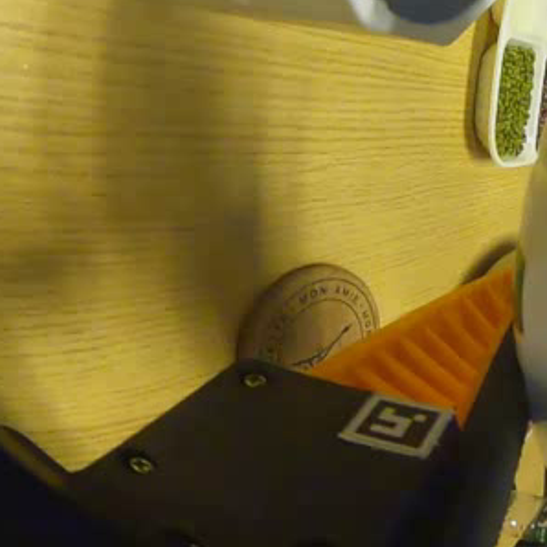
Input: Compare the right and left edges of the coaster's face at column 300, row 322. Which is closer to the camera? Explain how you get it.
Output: Normal (right, down, forward): x=0.67, y=-0.03, z=-0.74
Result: the left edge
